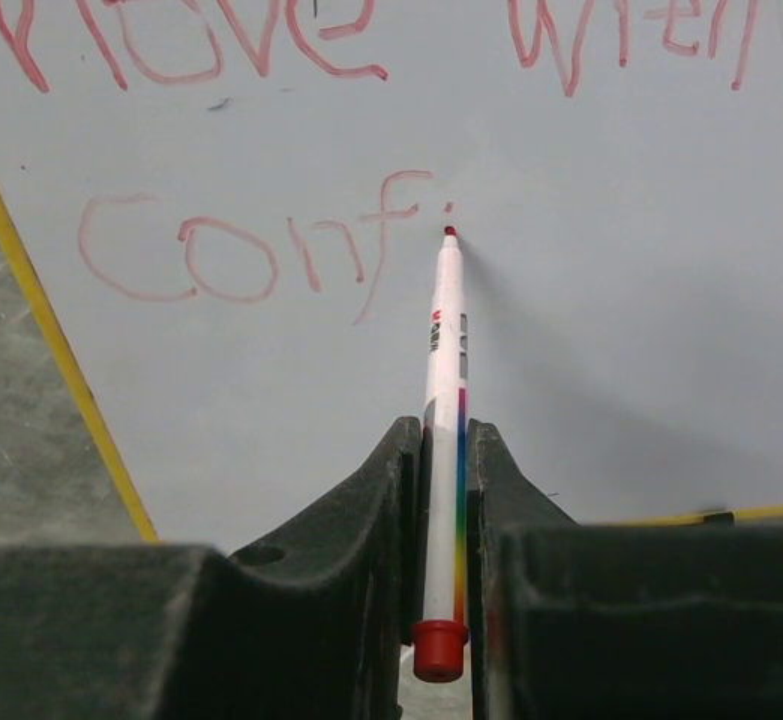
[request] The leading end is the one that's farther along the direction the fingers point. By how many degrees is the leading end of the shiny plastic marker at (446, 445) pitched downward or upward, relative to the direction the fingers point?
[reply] Down by 11 degrees.
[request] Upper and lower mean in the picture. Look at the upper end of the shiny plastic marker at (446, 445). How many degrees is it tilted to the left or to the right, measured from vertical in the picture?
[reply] Right by 1 degree.
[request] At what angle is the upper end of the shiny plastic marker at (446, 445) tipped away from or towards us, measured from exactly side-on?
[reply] Away by 50 degrees.
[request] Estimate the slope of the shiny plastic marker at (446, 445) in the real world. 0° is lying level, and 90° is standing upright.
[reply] 35 degrees.
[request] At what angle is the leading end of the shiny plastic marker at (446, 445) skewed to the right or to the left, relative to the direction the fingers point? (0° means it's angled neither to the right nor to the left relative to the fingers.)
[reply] Left by 2 degrees.
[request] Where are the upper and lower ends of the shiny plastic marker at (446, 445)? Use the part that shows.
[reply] (449, 227) and (443, 681)
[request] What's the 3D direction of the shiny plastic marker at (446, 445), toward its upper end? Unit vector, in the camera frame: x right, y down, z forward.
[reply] x=0.08, y=-0.62, z=0.78
